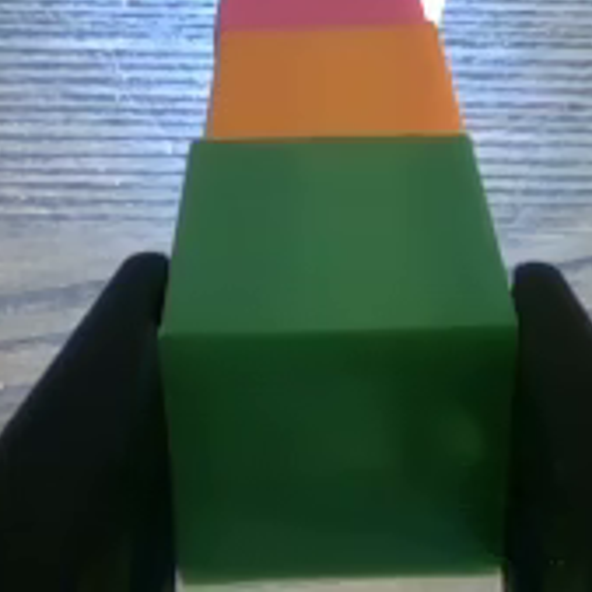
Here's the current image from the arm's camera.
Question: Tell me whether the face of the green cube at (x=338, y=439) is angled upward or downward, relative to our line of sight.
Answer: down

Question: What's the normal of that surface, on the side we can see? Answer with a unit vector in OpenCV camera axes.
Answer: [-0.01, 0.45, -0.89]

